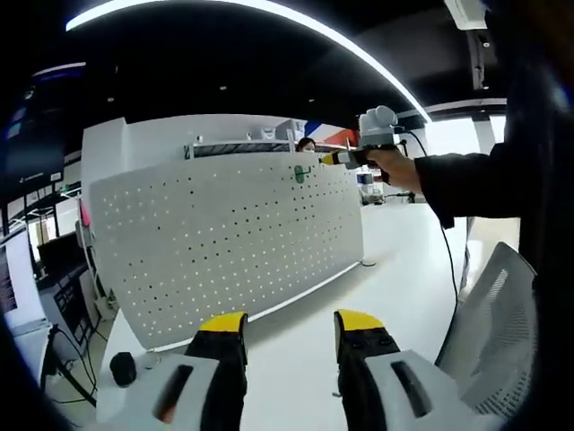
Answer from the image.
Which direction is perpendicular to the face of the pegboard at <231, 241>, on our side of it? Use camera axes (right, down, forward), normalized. (0.55, 0.02, -0.83)
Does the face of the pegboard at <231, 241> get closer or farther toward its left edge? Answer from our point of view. Closer
